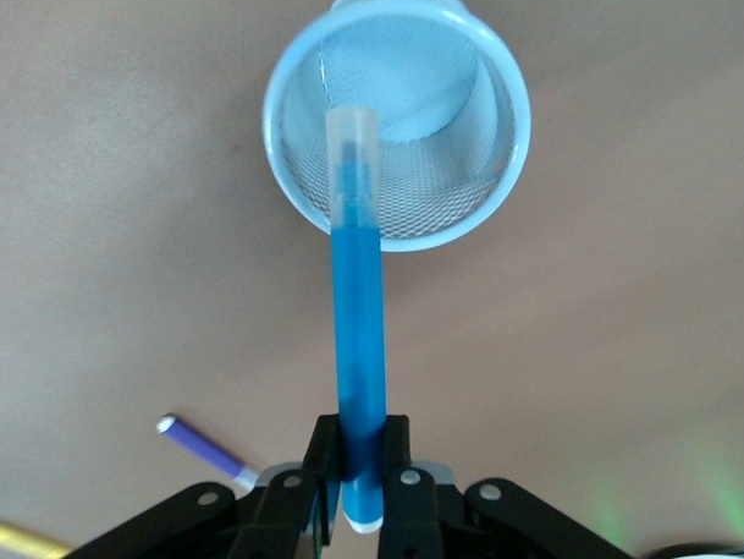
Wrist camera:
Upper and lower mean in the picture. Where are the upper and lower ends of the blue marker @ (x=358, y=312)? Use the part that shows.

(x=352, y=108) and (x=365, y=533)

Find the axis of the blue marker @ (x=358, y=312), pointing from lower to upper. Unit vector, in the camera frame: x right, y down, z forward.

x=-0.03, y=-1.00, z=-0.08

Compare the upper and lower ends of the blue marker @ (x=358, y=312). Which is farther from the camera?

The lower end.

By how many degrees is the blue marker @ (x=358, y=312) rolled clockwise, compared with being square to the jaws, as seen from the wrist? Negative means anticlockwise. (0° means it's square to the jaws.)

-1

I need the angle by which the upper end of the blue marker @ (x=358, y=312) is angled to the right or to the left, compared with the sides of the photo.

To the left by 2 deg.

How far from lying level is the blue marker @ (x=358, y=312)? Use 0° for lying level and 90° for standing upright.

35 deg.

